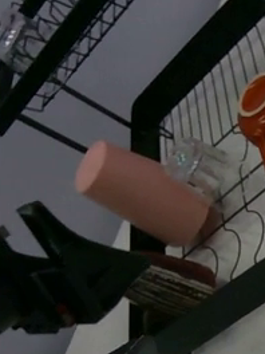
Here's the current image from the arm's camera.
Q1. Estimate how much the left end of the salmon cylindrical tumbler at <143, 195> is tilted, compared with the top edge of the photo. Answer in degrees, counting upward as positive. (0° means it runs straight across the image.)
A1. 31

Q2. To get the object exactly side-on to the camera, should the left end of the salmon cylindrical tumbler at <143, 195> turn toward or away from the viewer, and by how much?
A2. Turn it 19 degrees away from the viewer.

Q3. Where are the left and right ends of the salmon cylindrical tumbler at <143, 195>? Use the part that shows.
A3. <82, 158> and <200, 230>

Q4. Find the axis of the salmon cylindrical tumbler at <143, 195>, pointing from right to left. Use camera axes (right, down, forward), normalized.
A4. (-0.81, -0.51, -0.29)

